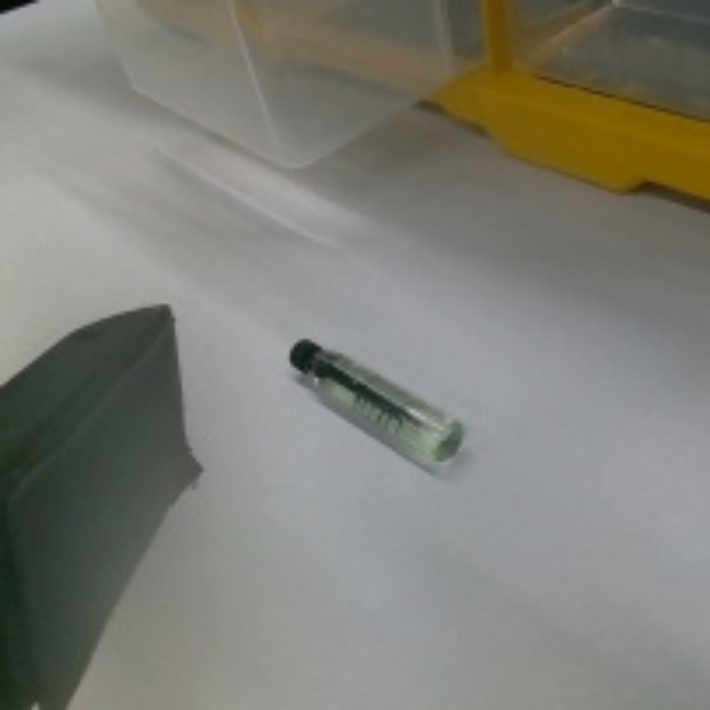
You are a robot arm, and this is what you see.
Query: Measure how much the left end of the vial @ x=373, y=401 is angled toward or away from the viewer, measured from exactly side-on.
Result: Away by 36°.
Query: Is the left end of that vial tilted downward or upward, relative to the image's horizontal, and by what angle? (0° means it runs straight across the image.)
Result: Up by 33°.
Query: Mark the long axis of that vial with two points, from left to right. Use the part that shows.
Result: x=291, y=349 and x=456, y=454
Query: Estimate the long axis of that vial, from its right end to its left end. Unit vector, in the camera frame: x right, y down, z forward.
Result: x=-0.67, y=-0.41, z=0.61
